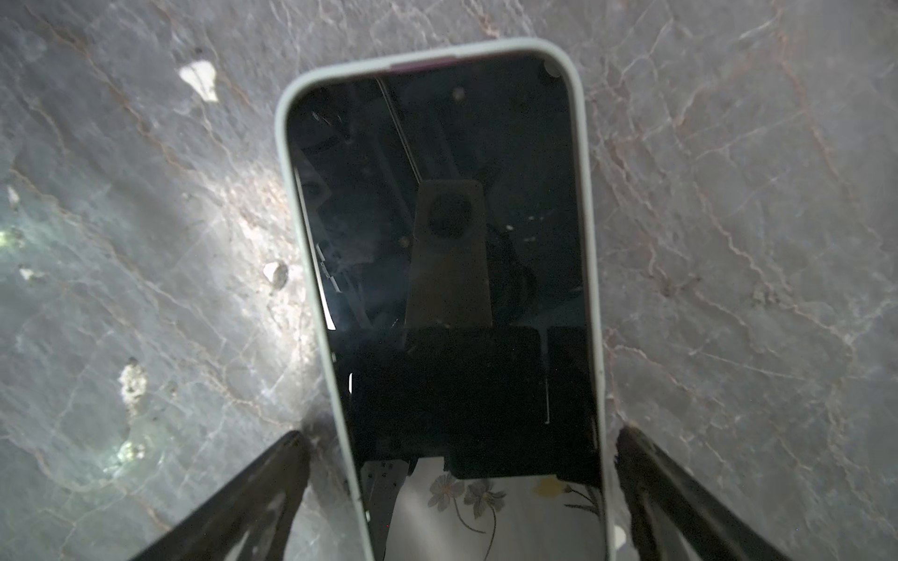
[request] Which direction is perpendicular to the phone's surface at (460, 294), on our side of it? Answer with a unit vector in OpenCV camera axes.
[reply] [0.01, 0.17, -0.99]
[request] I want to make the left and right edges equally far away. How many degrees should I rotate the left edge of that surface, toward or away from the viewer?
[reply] turn it 3 degrees away from the viewer
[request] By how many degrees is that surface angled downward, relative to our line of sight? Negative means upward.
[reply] 12
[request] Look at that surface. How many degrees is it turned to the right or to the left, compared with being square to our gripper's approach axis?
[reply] 2 degrees right
